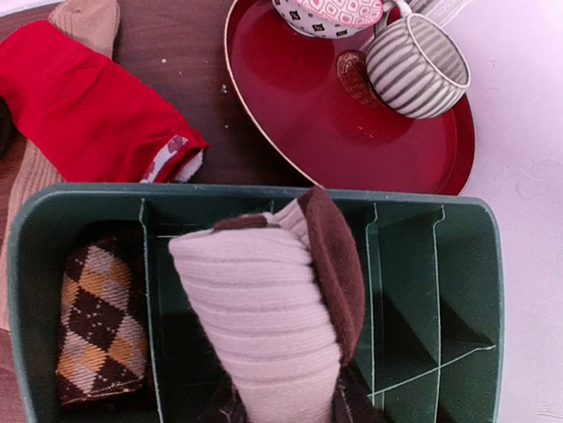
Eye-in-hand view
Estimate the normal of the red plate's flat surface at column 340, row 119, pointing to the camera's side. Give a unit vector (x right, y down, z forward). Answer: x=0.34, y=-0.18, z=-0.92
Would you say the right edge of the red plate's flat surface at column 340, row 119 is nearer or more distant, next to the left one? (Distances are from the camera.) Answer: More distant
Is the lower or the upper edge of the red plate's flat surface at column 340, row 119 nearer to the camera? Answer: Lower
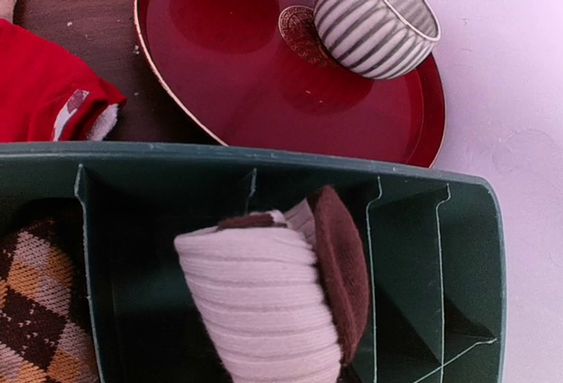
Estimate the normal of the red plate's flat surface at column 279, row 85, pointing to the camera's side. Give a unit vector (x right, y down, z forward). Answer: x=0.44, y=-0.19, z=-0.88
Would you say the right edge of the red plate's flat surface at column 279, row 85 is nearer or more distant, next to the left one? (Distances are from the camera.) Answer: More distant
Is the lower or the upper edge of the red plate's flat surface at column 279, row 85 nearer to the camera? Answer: Lower
